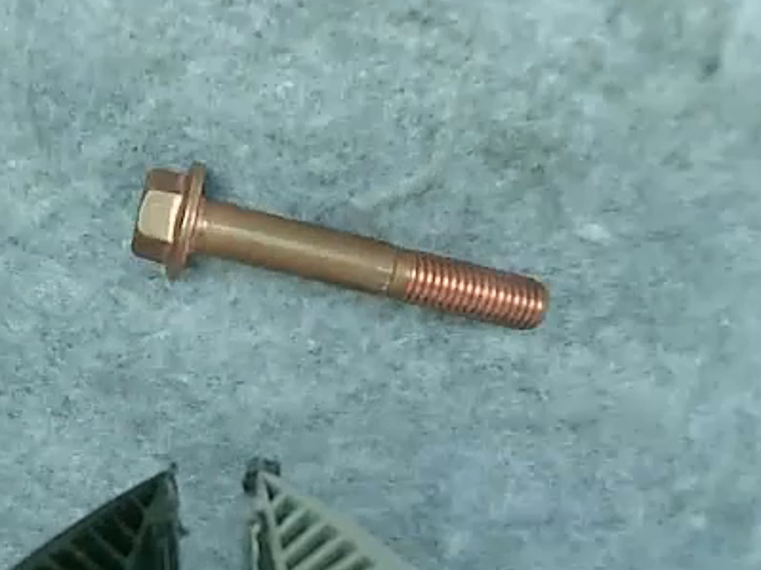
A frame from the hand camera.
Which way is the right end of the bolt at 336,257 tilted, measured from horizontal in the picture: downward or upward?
down
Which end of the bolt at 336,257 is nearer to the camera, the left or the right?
the left end
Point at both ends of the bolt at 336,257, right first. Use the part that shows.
547,308 and 137,209
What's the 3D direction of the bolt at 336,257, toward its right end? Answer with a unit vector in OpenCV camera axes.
(0.92, 0.23, 0.31)
